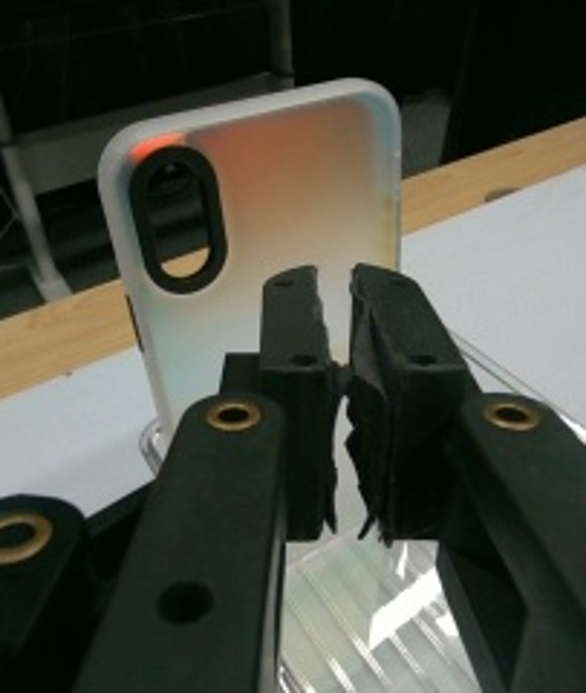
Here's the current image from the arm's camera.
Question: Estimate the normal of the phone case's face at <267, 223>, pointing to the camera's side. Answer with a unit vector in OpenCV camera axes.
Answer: (0.52, 0.43, -0.74)

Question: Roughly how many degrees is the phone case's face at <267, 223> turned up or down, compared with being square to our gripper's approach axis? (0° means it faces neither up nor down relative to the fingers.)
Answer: 13° down.

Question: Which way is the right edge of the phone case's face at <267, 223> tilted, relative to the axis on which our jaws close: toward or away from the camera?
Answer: Away.

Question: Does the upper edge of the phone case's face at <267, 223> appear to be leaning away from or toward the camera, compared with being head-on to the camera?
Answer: Toward.

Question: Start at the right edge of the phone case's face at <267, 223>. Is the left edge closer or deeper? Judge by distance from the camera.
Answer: Closer.

